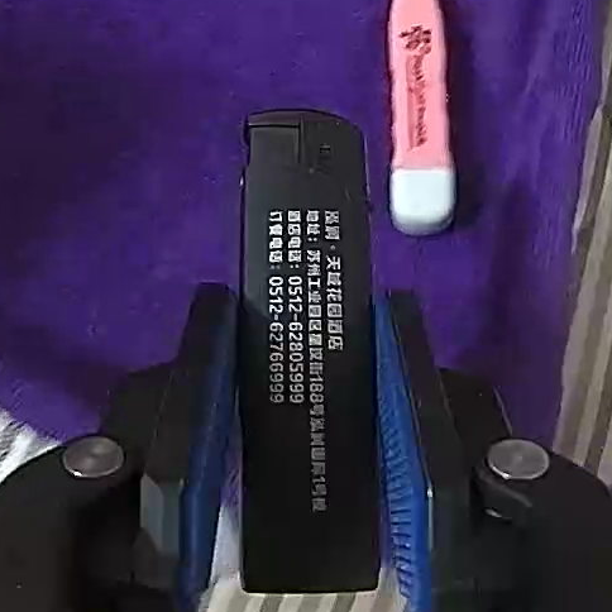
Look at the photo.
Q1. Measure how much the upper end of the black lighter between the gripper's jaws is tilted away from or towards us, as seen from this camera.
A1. 8° away from us

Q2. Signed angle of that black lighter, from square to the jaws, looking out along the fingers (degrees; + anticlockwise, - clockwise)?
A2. 2

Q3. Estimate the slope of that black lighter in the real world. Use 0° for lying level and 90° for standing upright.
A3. 6°

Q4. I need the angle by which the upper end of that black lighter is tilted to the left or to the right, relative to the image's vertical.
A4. 2° to the left

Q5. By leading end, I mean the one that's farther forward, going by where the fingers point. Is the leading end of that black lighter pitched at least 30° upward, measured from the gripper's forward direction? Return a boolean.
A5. true

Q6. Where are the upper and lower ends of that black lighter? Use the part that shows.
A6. (300, 110) and (313, 594)

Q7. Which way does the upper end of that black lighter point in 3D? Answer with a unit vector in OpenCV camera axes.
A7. [-0.03, -0.98, 0.18]

